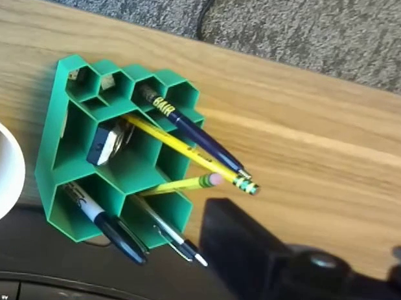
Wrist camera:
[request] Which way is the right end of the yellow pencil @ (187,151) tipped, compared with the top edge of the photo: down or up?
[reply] down
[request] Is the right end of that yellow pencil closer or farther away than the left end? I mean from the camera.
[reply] closer
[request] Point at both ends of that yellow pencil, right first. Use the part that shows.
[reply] (257,192) and (124,113)
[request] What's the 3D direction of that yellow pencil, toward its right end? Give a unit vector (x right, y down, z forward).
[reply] (0.76, 0.48, -0.44)
